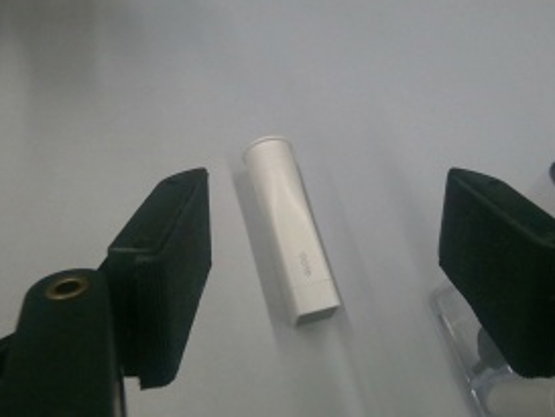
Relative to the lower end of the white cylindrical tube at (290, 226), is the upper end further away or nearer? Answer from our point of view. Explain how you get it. Ends: upper (262, 138); lower (320, 318)
Axis, lower to upper (right, down, forward): [-0.27, -0.86, 0.43]
Result: Further away.
